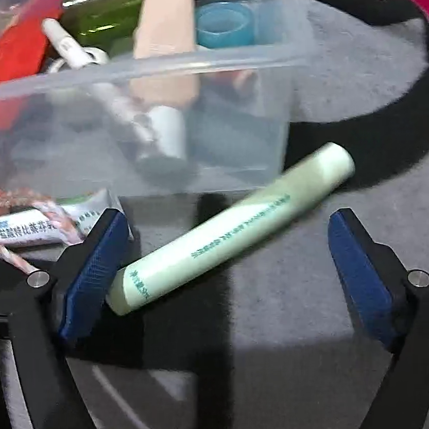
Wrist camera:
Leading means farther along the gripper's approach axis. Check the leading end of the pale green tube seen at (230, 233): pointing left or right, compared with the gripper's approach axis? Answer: Right.
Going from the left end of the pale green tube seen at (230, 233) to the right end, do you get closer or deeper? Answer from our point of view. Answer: Deeper.
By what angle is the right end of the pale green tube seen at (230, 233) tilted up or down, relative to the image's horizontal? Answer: Up by 32°.
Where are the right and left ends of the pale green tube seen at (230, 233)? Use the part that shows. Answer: (348, 152) and (106, 303)
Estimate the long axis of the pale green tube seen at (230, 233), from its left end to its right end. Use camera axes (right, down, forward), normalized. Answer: x=0.85, y=-0.52, z=0.12
